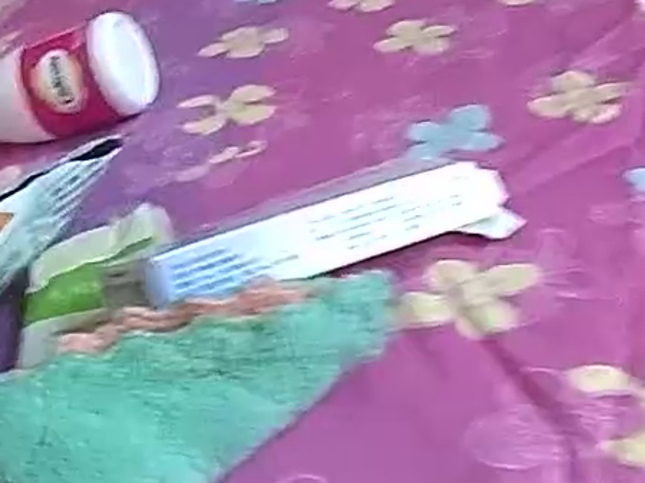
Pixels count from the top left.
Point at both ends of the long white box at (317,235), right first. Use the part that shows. (508,180) and (127,296)
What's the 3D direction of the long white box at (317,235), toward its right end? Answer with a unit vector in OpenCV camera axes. x=0.79, y=-0.25, z=0.56
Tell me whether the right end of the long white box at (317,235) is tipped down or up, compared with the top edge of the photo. Up.
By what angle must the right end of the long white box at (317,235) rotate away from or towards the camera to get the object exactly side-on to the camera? Turn it towards the camera by 36 deg.
